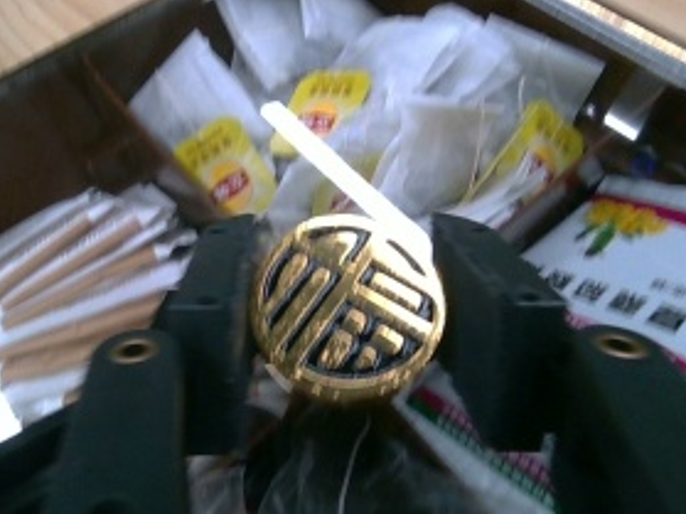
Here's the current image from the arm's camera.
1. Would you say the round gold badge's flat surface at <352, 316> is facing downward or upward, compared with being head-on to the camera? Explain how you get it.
Normal (right, down, forward): (-0.01, -0.42, -0.91)
Result: Up
